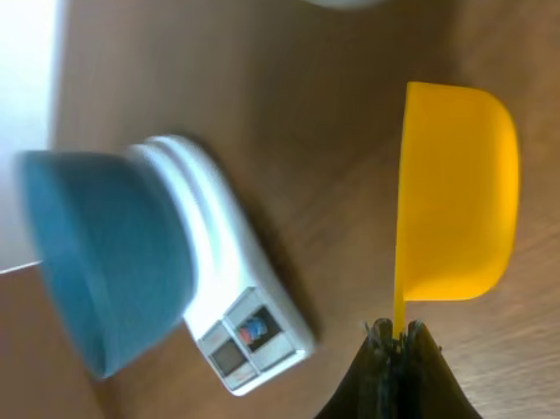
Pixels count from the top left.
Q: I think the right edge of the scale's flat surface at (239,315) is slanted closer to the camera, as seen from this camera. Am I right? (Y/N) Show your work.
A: Normal (right, down, forward): (-0.76, 0.32, -0.57)
Result: Y
